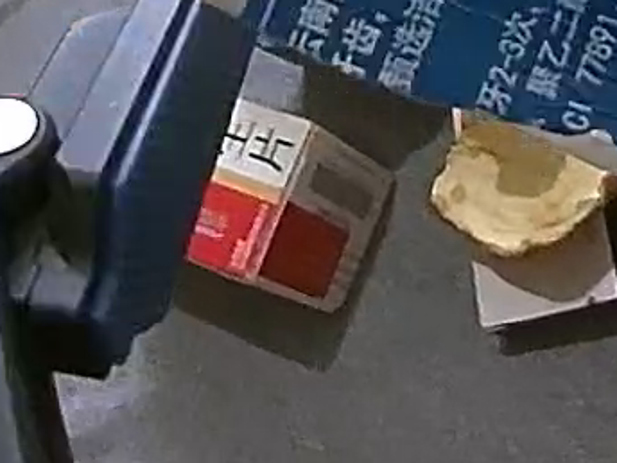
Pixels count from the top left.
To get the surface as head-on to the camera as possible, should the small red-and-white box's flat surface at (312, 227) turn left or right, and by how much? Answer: turn it 52 deg left
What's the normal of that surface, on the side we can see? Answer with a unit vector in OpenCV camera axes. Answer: [0.76, 0.26, -0.60]
